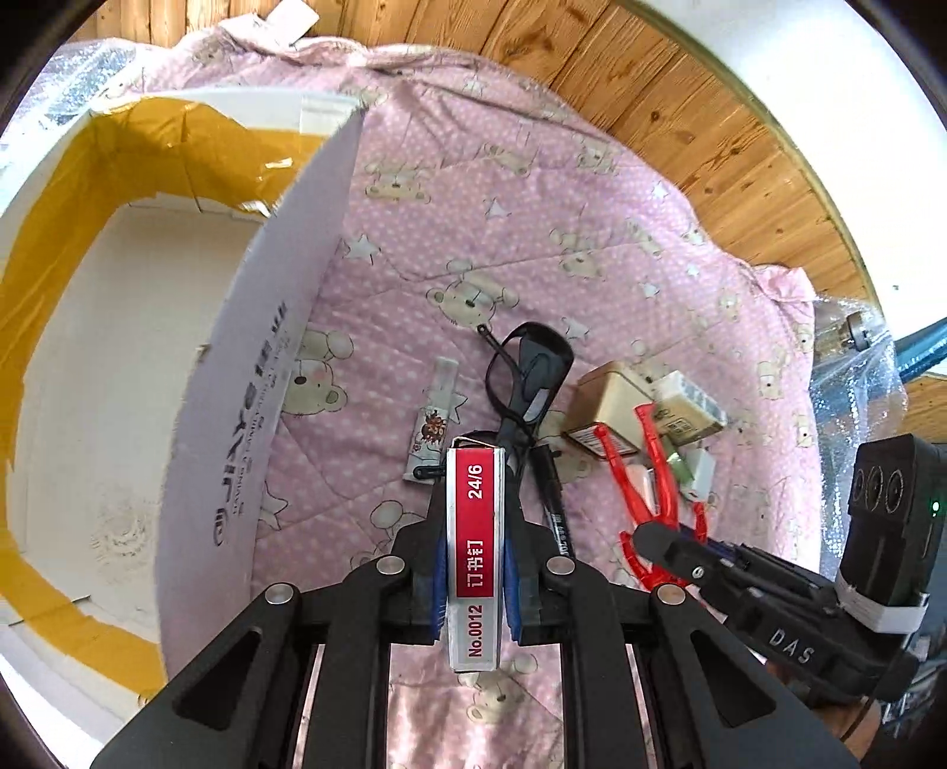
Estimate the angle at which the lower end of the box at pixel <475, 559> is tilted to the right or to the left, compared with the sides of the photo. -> to the right by 2 degrees
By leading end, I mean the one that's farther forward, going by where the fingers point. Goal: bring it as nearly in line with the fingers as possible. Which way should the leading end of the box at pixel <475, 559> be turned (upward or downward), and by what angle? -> turn it downward by 68 degrees
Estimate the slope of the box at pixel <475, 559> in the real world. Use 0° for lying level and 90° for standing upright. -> 8 degrees
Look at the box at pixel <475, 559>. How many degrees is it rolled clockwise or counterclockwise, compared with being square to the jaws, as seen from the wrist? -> counterclockwise by 2 degrees
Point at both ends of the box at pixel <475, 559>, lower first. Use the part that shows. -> <479, 671> and <472, 445>
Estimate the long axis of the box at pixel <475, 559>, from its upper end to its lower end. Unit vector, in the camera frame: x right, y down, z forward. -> (0.03, 0.99, -0.15)
